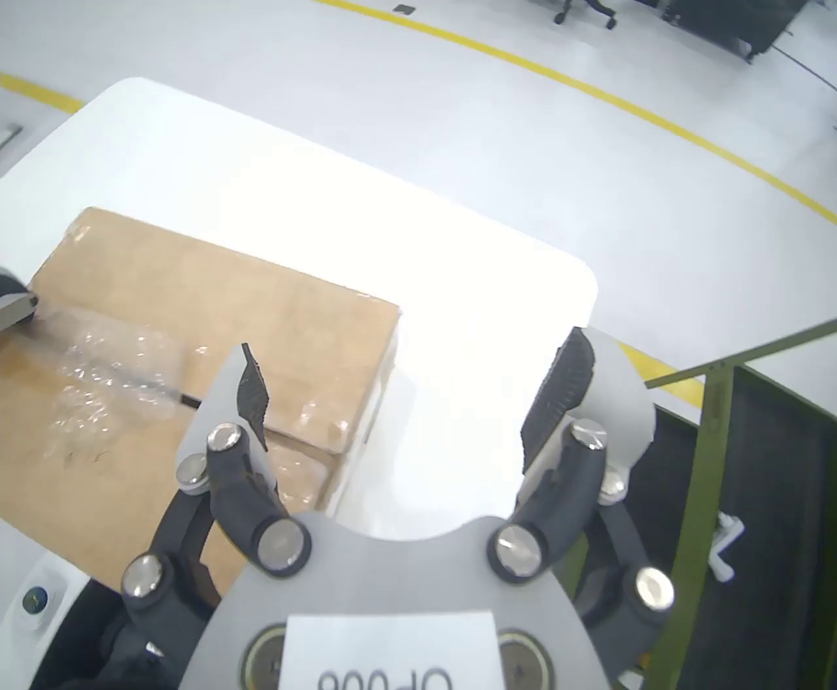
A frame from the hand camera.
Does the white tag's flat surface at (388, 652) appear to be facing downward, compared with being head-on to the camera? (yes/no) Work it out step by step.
Normal (right, down, forward): [0.02, -0.84, -0.54]
Result: no
